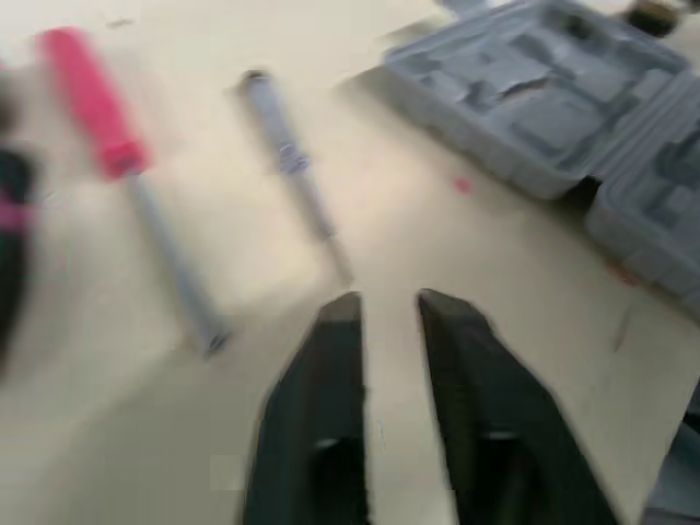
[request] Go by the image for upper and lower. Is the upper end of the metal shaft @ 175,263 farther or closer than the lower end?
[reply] Farther
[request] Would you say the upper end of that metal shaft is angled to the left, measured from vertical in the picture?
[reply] Yes
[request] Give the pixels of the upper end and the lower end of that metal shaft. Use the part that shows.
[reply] 130,171 and 218,350
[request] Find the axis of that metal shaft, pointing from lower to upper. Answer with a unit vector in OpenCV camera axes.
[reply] x=-0.53, y=-0.76, z=0.38
